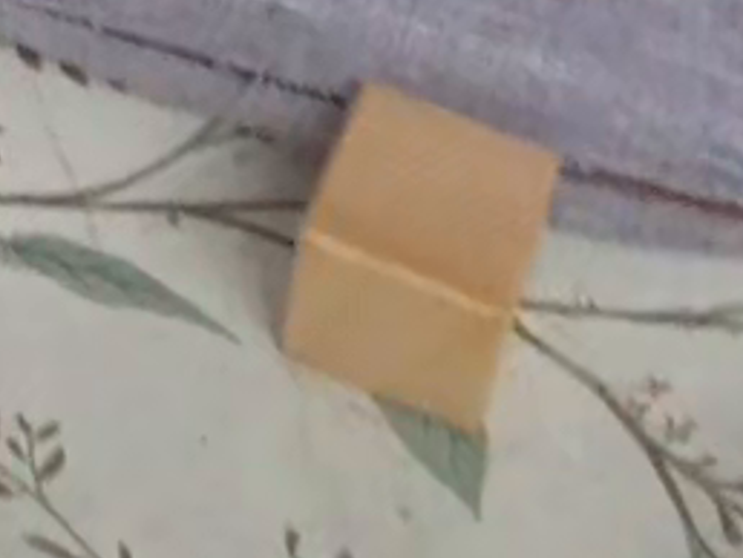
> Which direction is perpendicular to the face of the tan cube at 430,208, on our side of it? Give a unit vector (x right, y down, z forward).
x=0.14, y=-0.51, z=-0.85
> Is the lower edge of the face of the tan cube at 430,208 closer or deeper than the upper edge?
closer
